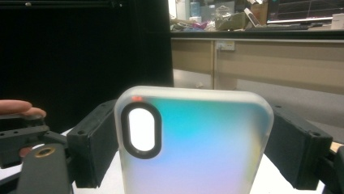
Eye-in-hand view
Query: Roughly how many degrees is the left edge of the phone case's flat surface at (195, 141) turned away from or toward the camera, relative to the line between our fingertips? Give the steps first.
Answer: Normal (right, down, forward): (-0.02, 0.34, -0.94)
Line between the fingertips: (1.00, 0.01, 0.01)
Result: 1 degree away from the camera.
